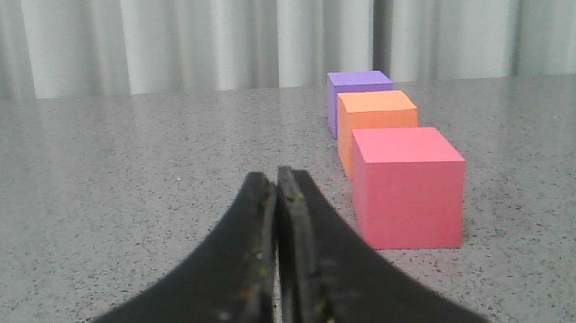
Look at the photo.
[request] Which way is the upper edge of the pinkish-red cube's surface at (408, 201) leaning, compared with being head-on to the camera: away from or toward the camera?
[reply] toward
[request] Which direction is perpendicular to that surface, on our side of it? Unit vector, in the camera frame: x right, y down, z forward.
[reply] [-0.01, 0.42, -0.91]
